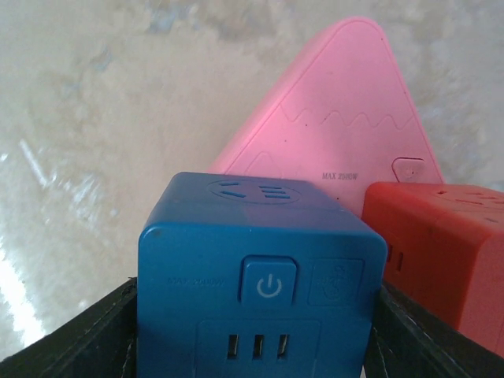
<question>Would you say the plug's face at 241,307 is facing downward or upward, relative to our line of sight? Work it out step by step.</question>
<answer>Normal (right, down, forward): [0.12, 0.18, -0.98]
Result: Down.</answer>
